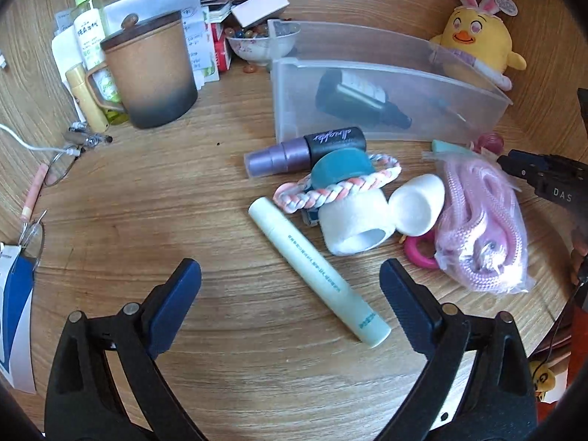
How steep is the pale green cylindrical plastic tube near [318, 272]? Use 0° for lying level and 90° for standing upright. 1°
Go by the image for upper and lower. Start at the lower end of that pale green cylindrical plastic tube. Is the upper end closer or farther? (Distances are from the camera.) farther
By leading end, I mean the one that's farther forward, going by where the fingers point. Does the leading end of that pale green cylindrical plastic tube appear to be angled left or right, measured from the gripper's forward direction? left
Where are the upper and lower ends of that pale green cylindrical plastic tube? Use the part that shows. [255, 200] and [382, 341]
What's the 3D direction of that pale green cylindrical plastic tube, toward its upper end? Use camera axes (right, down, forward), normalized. (-0.63, -0.68, 0.37)
